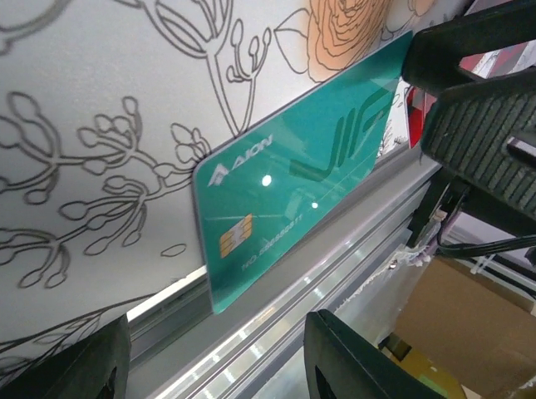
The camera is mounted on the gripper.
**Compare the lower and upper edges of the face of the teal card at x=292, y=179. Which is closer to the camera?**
the upper edge

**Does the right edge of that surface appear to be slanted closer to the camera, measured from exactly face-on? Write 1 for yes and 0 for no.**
0

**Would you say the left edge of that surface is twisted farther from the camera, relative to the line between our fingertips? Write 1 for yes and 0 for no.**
0

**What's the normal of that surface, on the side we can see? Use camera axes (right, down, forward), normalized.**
x=0.76, y=0.46, z=-0.45

